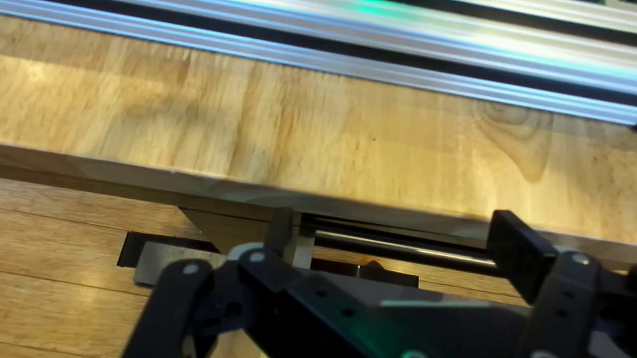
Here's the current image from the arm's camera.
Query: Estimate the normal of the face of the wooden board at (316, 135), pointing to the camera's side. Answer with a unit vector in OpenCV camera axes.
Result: (0.07, -0.37, -0.93)
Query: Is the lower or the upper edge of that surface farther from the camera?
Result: upper
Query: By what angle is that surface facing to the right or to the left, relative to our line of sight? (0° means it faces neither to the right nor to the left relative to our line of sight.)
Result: 4° right
